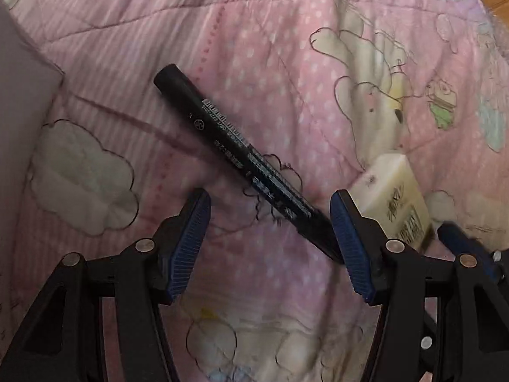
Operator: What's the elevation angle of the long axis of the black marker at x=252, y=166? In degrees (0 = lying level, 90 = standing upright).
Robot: 4°
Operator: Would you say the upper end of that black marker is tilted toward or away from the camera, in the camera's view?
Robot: toward the camera
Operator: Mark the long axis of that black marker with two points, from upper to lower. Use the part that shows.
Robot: x=161, y=69 and x=348, y=258
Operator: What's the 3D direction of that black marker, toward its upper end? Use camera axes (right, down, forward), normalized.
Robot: (-0.70, -0.68, -0.22)
